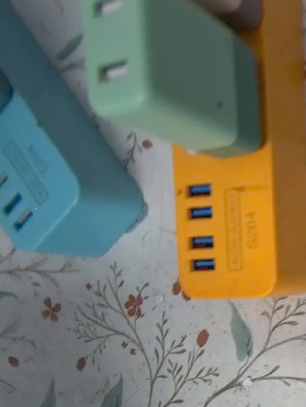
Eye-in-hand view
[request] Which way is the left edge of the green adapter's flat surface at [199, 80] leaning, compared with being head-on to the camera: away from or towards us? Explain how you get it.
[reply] Normal (right, down, forward): (0.56, -0.11, -0.82)
Result: Towards us
